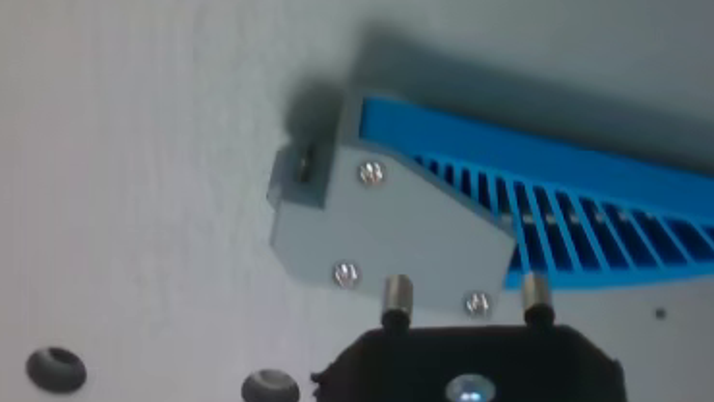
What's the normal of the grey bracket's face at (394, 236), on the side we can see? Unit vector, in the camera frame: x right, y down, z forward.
x=-0.06, y=0.47, z=-0.88
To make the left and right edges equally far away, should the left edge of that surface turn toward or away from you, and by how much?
turn it toward me by 2°
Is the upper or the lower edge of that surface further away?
lower
